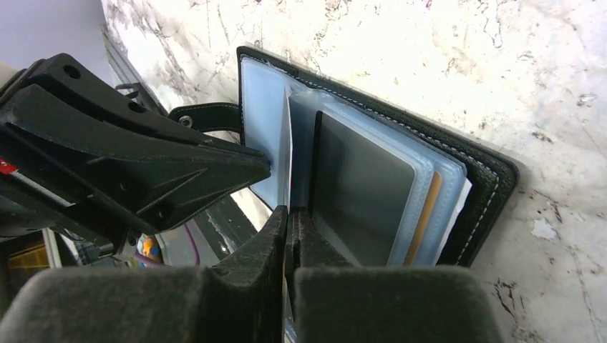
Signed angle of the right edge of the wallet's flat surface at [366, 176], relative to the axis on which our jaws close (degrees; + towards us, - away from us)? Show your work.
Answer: Normal (right, down, forward): (-0.81, 0.28, -0.52)
Line between the fingertips: (1.00, -0.01, 0.00)
Result: 54
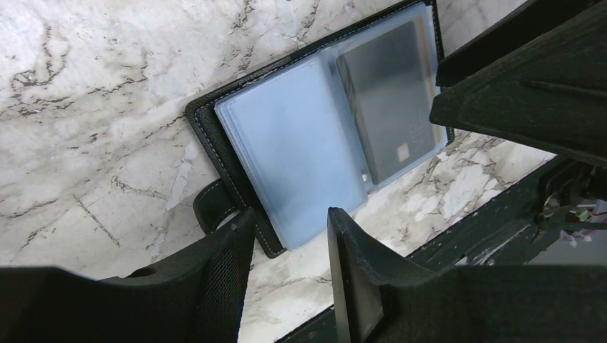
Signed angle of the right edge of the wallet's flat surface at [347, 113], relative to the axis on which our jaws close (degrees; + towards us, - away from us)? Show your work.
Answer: Normal (right, down, forward): (0.44, 0.29, -0.85)
Line between the fingertips: (1.00, 0.00, 0.00)
Result: -26
